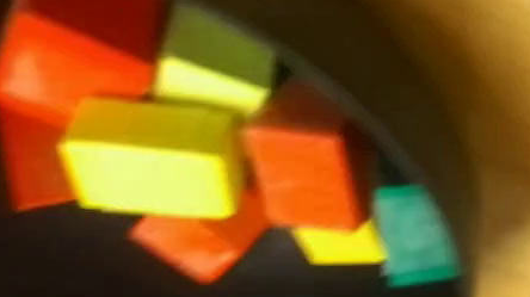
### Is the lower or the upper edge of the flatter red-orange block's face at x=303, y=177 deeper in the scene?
The lower edge

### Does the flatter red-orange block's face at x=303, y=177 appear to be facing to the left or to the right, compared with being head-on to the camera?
To the left

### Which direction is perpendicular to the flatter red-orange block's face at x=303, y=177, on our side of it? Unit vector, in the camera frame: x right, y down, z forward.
x=-0.43, y=0.58, z=-0.70

